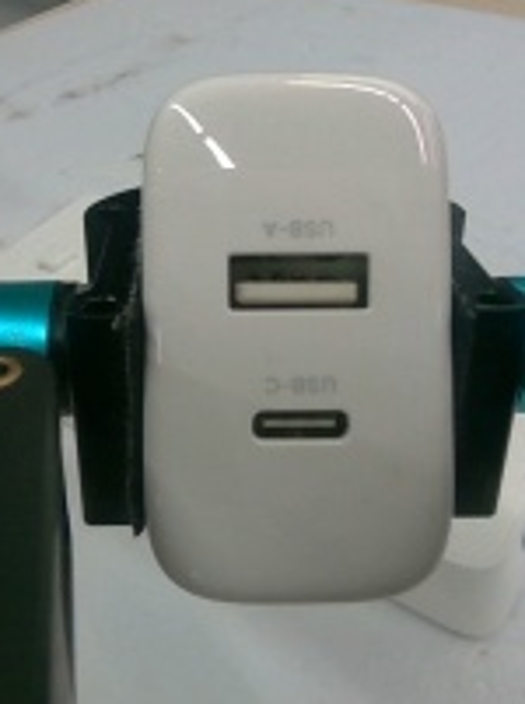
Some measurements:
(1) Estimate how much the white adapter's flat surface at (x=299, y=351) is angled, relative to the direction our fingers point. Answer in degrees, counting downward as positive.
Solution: -17
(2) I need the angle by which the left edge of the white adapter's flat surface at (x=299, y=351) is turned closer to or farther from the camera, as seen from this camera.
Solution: 4 deg closer to the camera
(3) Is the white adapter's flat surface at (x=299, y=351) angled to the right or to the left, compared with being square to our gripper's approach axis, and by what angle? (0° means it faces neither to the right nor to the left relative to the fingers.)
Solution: 4 deg to the left
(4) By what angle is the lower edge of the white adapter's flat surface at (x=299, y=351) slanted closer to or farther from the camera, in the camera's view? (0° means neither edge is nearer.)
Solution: 4 deg farther from the camera
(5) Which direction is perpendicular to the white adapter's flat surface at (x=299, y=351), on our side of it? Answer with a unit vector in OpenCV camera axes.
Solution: [0.02, 0.08, -1.00]
